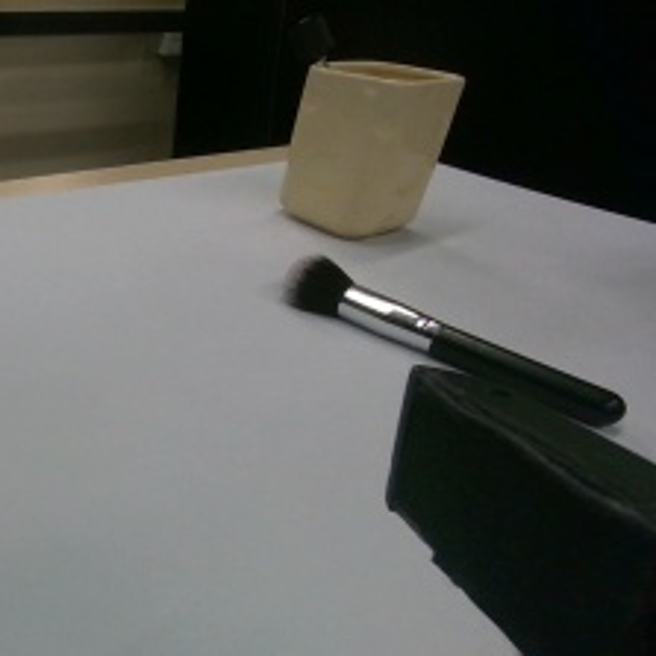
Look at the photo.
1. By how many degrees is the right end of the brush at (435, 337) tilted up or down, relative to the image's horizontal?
down by 23°
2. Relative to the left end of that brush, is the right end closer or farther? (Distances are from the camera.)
closer
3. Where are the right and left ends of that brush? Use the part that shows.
(620, 416) and (288, 274)
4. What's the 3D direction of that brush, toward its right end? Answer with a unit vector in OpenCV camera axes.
x=0.85, y=0.44, z=-0.29
